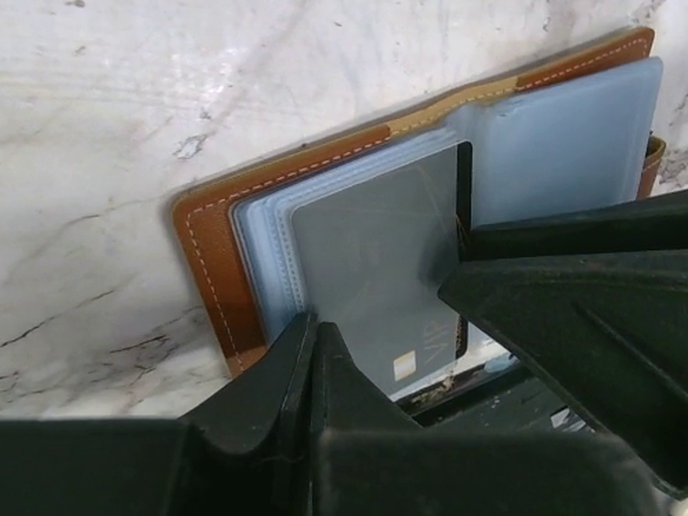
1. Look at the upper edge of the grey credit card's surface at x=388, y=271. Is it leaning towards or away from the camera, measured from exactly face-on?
Towards.
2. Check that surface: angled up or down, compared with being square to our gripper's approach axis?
Up.
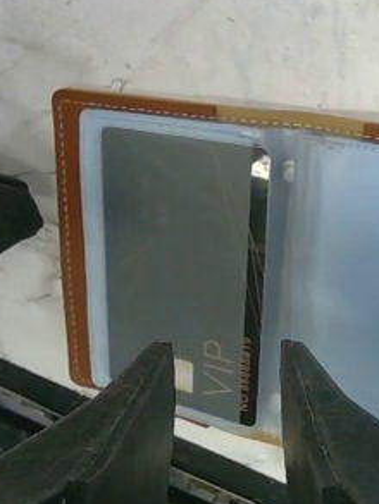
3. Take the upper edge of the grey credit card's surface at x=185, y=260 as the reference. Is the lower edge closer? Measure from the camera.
No.
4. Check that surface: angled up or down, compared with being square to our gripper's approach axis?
Up.
